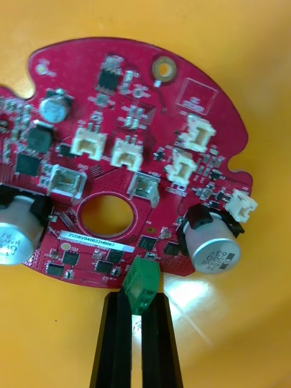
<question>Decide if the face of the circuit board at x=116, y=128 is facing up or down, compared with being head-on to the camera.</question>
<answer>down</answer>
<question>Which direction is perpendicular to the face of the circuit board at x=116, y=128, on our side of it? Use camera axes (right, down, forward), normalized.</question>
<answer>[0.06, 0.42, -0.91]</answer>
